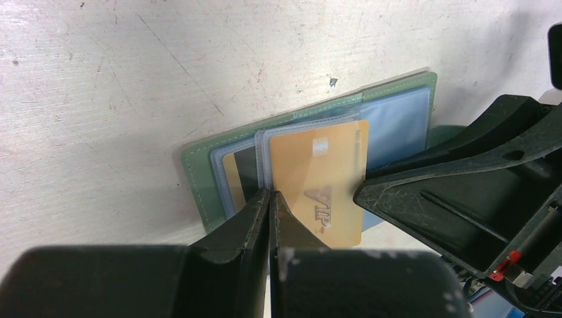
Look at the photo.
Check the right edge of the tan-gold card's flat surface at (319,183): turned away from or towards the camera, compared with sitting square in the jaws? away
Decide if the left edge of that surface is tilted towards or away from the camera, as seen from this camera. towards
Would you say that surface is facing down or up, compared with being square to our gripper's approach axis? up
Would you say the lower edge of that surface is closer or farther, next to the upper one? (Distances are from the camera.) farther
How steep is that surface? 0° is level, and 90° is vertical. 11 degrees
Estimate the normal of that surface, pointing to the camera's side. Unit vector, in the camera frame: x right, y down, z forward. [0.36, 0.32, -0.88]
